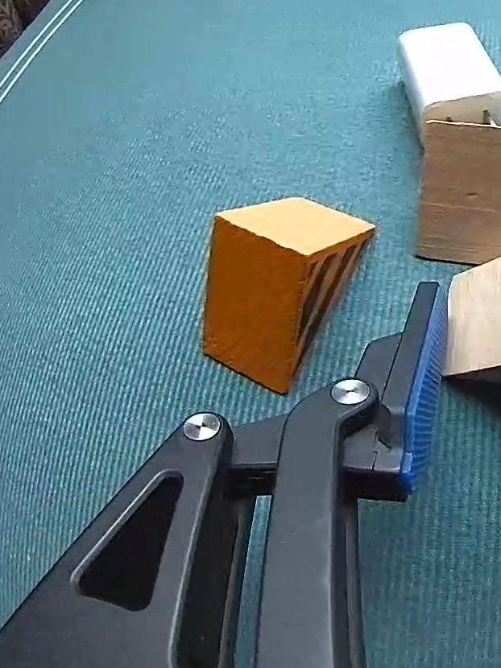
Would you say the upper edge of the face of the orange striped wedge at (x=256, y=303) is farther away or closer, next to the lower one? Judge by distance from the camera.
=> closer
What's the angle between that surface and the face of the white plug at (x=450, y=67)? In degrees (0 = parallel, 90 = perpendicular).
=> 46°
